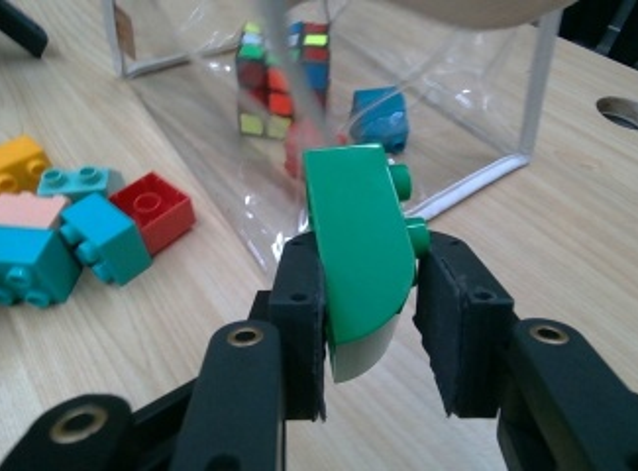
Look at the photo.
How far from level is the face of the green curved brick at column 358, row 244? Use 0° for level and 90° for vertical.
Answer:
17°
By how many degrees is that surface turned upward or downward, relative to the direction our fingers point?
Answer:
42° up
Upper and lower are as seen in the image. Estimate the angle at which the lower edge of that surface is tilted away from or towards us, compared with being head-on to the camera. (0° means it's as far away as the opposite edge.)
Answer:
24° towards
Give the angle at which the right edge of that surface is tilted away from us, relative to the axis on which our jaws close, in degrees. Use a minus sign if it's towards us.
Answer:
-1
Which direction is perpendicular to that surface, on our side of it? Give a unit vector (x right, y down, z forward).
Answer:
x=-0.04, y=-0.42, z=-0.90
